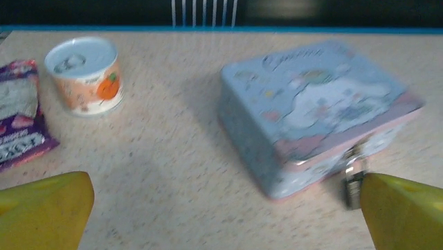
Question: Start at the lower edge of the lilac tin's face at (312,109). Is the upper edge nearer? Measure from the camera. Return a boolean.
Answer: false

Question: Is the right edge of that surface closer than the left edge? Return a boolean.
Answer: false

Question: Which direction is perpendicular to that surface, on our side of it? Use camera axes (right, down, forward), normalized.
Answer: x=0.08, y=-0.63, z=-0.77

